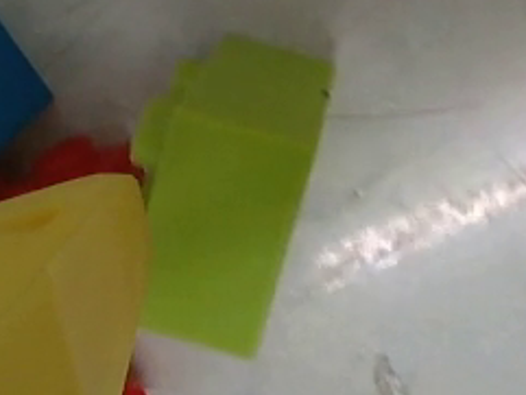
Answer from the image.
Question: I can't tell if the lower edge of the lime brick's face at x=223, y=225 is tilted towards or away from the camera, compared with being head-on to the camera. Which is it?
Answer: Away from the camera

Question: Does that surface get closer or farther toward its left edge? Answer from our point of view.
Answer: Farther

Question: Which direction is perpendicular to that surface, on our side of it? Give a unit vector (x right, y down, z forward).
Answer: x=-0.16, y=0.45, z=-0.88

